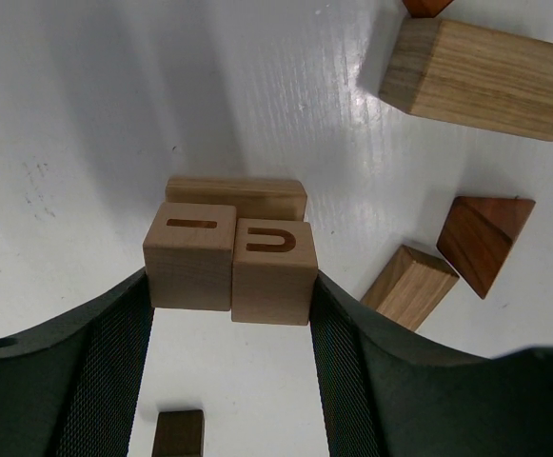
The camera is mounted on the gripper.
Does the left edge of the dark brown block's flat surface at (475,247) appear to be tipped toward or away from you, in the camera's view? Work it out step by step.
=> Normal (right, down, forward): x=-0.98, y=-0.06, z=-0.18
Result: away
